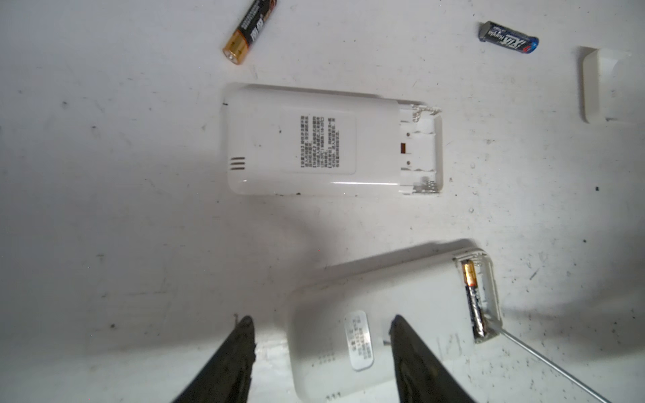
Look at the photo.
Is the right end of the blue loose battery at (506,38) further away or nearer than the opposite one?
Further away.
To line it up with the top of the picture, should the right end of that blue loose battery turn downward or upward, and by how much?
Turn it up by 18 degrees.
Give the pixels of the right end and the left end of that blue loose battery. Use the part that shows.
(536,48) and (478,29)
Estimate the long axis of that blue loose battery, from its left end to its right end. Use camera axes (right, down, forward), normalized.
x=0.97, y=0.14, z=0.18
